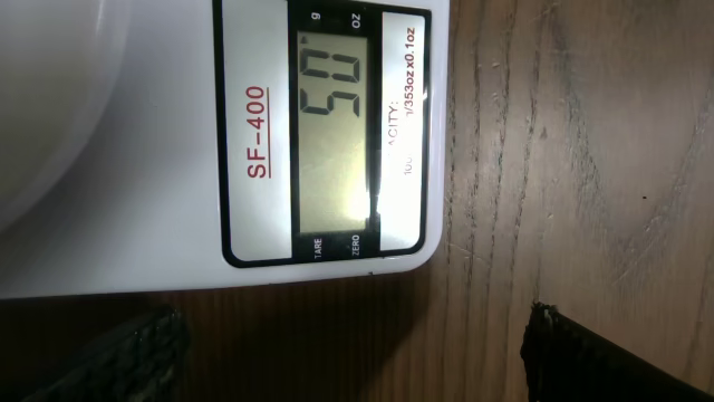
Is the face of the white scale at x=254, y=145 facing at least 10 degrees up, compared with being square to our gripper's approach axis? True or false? True
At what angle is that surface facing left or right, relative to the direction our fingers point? 17 degrees right
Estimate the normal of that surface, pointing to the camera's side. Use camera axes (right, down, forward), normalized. (0.27, 0.12, -0.96)
